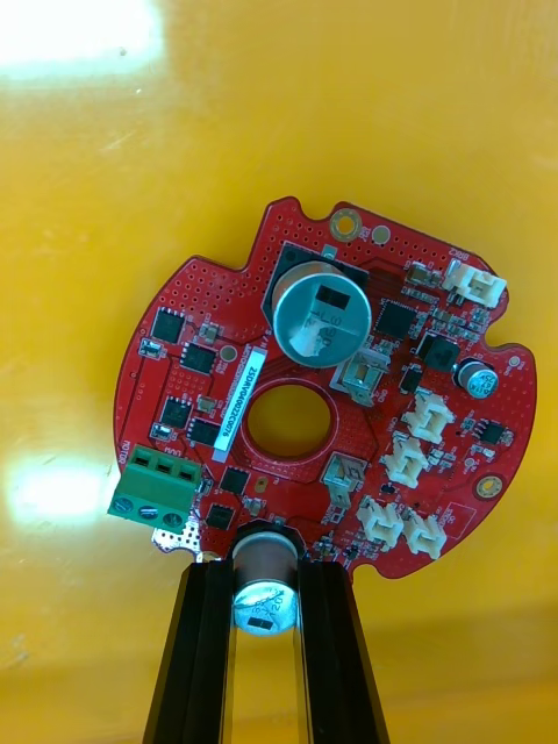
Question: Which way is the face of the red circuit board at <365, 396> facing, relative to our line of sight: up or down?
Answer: Down.

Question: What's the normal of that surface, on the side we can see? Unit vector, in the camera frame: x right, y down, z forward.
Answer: [0.04, 0.35, -0.94]

